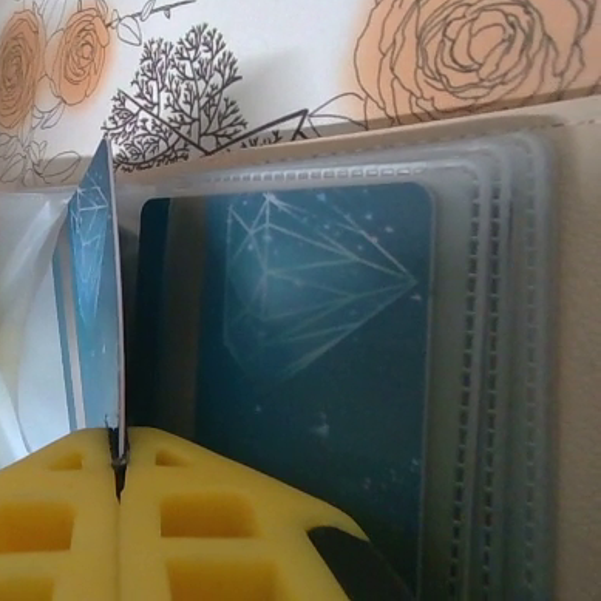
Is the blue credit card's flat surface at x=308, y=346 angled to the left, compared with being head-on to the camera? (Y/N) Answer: Y
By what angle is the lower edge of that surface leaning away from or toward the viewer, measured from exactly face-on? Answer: away by 5°
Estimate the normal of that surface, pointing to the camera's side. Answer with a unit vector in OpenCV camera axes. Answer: (-0.61, 0.02, -0.79)
